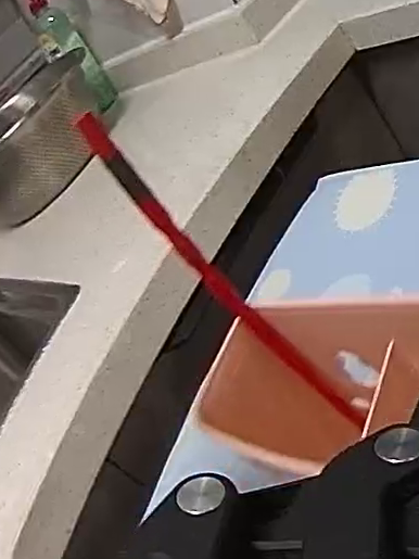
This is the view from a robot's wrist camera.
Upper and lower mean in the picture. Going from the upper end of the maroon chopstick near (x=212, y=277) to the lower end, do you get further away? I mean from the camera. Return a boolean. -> true
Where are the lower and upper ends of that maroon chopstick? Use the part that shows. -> (x=364, y=424) and (x=80, y=115)
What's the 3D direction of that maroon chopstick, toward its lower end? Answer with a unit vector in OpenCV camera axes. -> [0.69, 0.70, 0.19]
